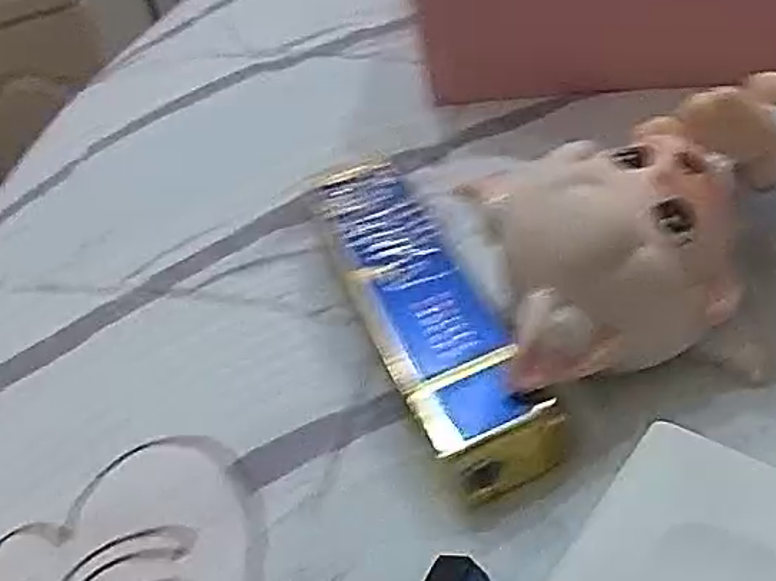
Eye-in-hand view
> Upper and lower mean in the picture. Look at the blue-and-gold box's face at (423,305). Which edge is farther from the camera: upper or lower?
The upper edge
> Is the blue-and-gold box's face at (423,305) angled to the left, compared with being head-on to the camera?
Yep
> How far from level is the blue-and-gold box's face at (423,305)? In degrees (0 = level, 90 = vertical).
1 degree
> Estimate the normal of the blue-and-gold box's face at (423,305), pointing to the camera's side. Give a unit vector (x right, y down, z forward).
[-0.21, -0.71, -0.67]
